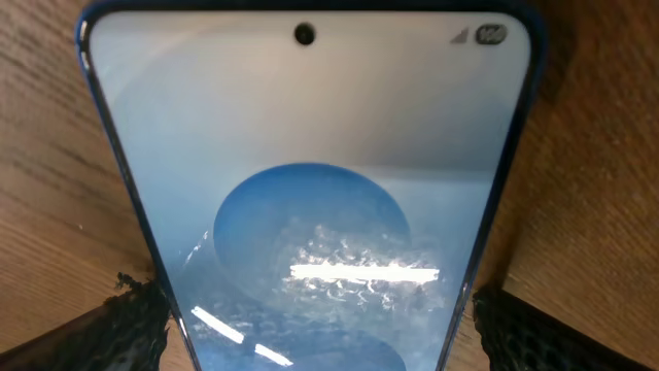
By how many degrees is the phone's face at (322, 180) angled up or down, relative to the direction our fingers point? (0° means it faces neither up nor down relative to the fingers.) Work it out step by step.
Normal (right, down, forward): x=-0.04, y=0.52, z=-0.86
Fingers: x=0.00, y=-0.44, z=0.90
Result: 5° down
